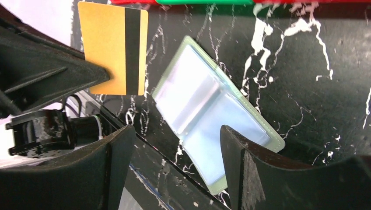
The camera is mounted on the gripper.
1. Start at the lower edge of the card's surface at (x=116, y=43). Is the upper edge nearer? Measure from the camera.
yes
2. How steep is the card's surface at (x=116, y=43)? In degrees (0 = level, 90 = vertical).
62 degrees
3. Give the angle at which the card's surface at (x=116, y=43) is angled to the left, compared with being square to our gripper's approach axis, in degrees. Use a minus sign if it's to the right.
-10
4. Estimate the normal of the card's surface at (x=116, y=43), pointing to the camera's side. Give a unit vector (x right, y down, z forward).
(0.19, 0.58, -0.79)
